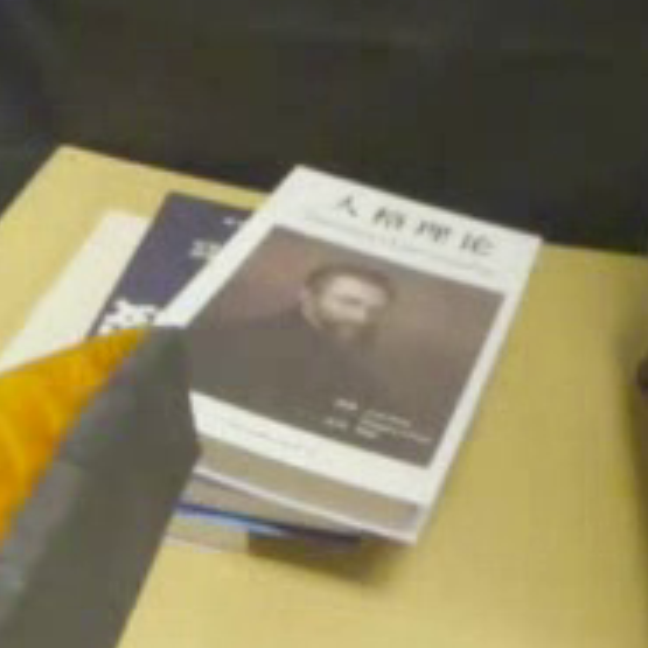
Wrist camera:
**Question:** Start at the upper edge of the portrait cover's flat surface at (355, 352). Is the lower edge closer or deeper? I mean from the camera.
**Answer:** Closer

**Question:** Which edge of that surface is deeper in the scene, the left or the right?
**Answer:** The right edge

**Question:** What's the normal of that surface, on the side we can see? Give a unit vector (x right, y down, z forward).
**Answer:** (0.14, -0.71, -0.68)

